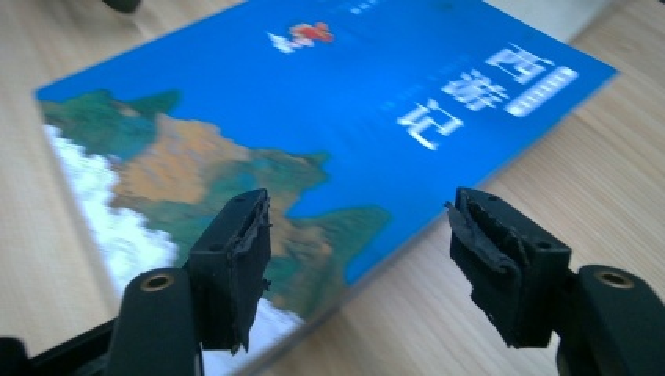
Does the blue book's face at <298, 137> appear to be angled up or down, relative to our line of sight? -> up
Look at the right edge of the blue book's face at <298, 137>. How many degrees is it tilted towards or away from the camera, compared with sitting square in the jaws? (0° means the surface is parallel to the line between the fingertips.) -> 0 deg
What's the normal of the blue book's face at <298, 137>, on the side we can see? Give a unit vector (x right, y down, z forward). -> [0.01, -0.48, -0.88]
